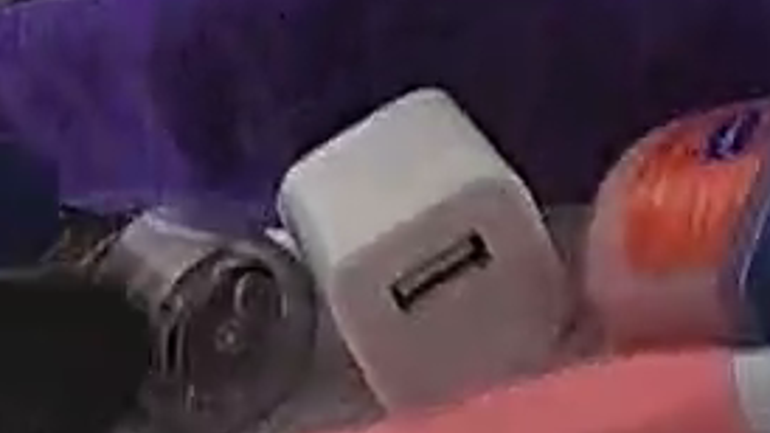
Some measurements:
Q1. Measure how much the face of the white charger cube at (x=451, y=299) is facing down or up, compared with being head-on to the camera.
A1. 22 degrees down

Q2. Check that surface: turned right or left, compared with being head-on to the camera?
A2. right

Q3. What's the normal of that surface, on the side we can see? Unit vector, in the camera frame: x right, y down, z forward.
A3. x=0.18, y=0.32, z=-0.93

